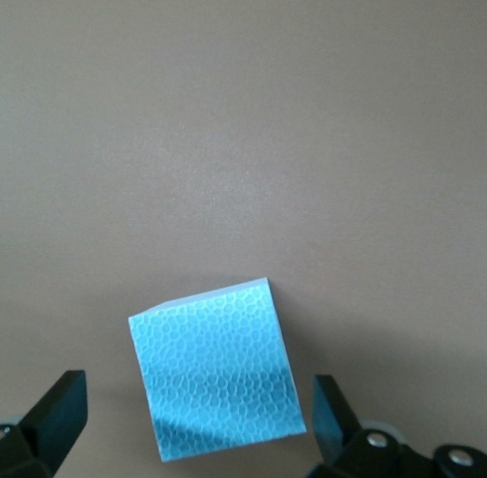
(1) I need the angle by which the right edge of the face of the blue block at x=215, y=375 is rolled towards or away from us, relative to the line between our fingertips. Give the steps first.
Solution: Normal (right, down, forward): x=-0.08, y=-0.16, z=-0.98
Line between the fingertips: x=1.00, y=-0.01, z=0.05
Result: Towards us by 7°
